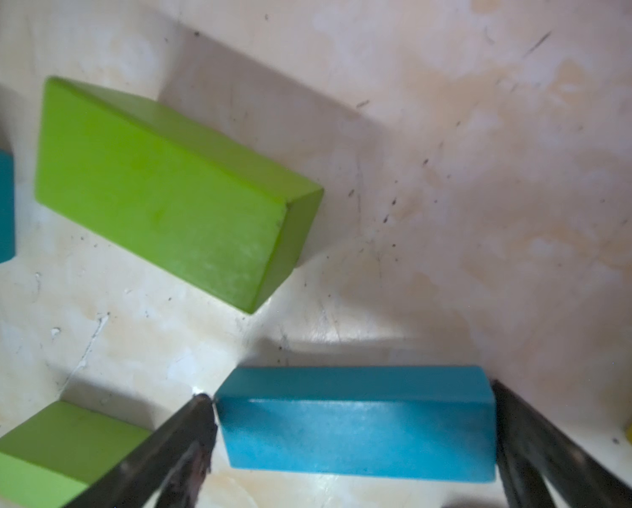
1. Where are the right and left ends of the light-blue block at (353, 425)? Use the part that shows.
(500, 430) and (210, 419)
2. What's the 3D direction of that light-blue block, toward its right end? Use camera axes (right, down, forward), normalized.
x=0.96, y=-0.05, z=-0.29
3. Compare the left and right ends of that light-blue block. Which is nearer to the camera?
Right.
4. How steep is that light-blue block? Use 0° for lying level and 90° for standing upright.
1°.
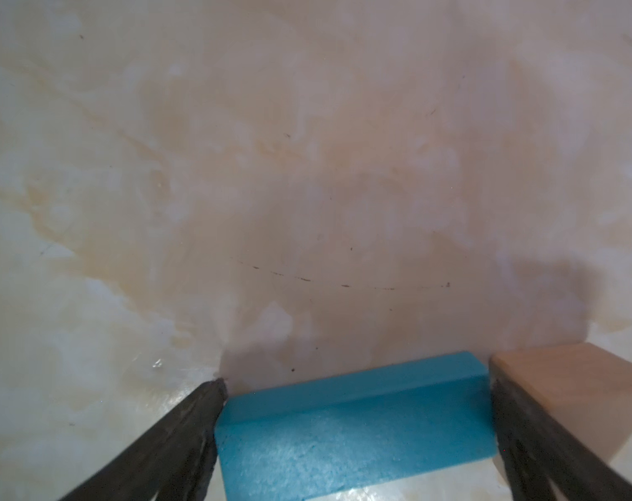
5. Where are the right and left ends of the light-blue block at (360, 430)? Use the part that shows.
(498, 400) and (212, 462)
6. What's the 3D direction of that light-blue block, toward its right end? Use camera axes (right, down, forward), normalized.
x=0.99, y=-0.14, z=-0.04
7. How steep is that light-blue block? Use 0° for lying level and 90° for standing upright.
1°.
